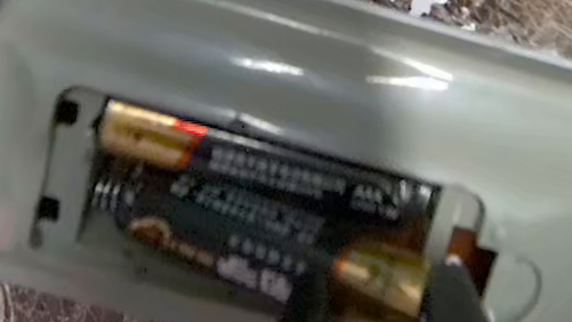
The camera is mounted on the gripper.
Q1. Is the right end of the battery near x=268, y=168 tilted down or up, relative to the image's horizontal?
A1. down

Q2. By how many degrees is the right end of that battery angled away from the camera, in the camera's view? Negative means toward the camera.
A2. 0

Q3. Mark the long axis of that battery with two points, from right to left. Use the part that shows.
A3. x=434, y=214 and x=100, y=121

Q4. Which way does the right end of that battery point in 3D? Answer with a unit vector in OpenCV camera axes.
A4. (0.97, 0.26, 0.01)

